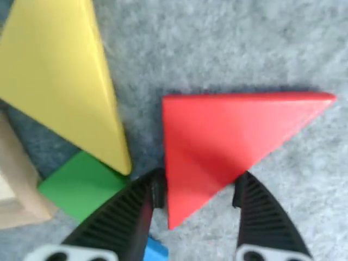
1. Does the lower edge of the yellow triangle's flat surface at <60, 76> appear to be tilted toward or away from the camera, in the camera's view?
away from the camera
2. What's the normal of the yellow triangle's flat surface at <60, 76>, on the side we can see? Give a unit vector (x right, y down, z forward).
(-0.05, 0.43, -0.90)
